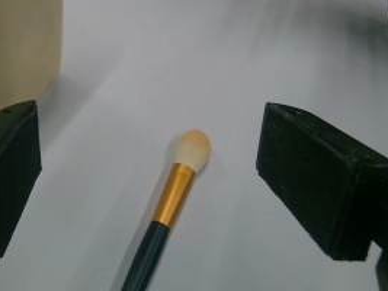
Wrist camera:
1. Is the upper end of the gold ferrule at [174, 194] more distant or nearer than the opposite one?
More distant.
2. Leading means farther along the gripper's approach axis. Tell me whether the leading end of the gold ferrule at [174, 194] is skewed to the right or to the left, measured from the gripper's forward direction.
To the right.
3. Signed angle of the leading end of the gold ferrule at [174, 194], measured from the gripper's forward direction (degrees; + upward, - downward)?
29
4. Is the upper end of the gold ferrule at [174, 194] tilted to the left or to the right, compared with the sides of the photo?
To the right.
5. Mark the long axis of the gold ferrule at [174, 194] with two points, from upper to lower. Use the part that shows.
[185, 165] and [162, 224]
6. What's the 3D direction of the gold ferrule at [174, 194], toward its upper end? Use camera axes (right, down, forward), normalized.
(0.28, -0.71, 0.65)
